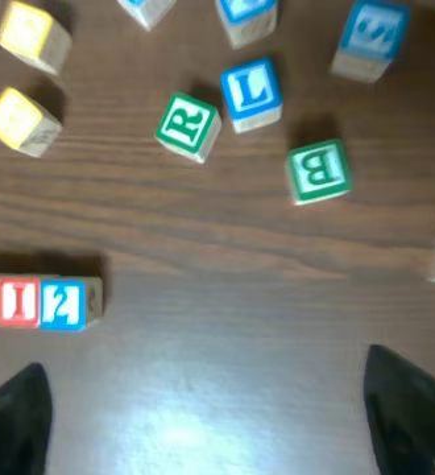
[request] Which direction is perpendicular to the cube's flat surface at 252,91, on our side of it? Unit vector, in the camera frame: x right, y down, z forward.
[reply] x=-0.13, y=0.01, z=-0.99
